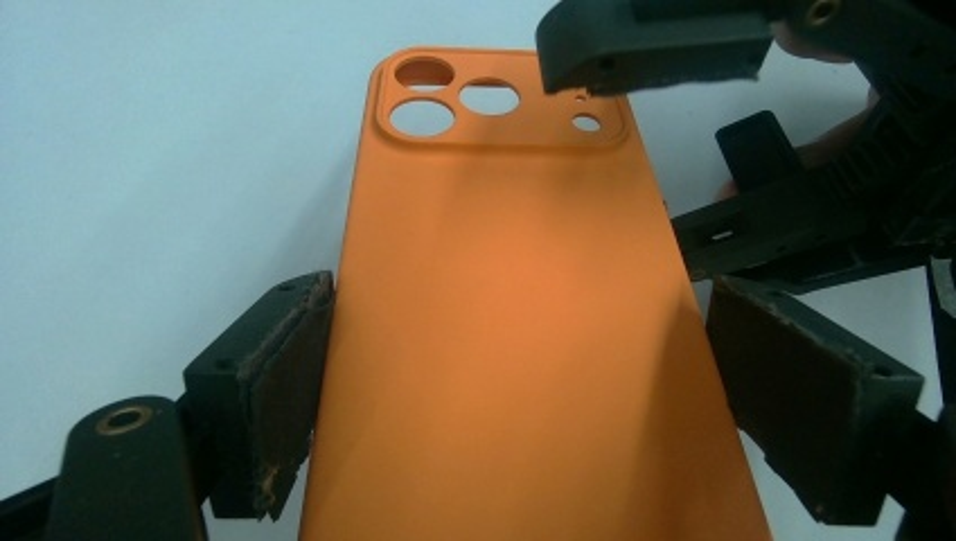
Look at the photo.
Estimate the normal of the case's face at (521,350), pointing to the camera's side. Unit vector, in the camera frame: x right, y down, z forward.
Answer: x=0.06, y=-0.55, z=-0.83
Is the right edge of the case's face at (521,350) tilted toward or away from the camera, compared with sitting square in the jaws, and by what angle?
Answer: 3° away.
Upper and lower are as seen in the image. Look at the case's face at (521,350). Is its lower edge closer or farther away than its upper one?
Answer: Closer.
